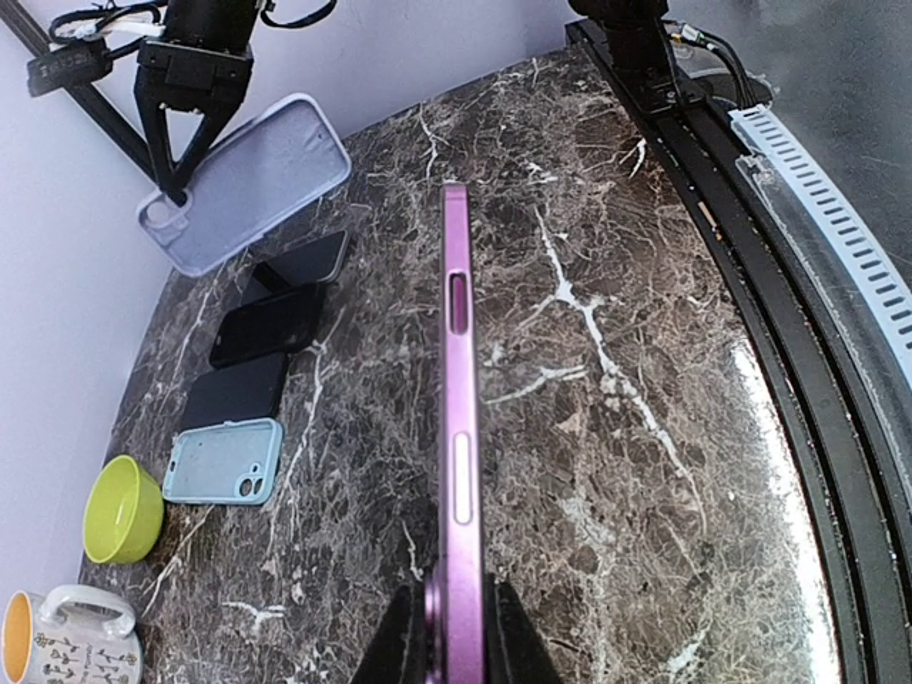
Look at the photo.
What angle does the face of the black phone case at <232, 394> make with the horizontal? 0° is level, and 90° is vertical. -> 1 degree
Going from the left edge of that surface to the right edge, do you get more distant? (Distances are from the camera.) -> No
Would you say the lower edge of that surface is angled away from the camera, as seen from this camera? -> No
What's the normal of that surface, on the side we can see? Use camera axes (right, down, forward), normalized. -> (-0.42, -0.53, -0.74)
